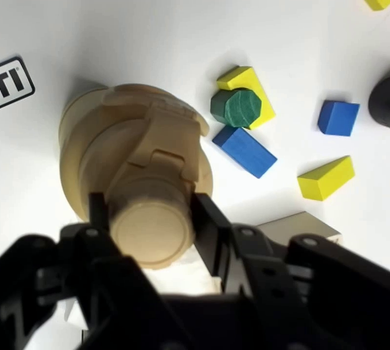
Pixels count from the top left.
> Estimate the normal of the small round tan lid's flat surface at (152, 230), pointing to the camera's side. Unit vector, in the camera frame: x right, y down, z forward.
[0.28, 0.28, -0.92]
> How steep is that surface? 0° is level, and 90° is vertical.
2 degrees
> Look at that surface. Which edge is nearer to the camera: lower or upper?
the upper edge
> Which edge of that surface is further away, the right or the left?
the right edge
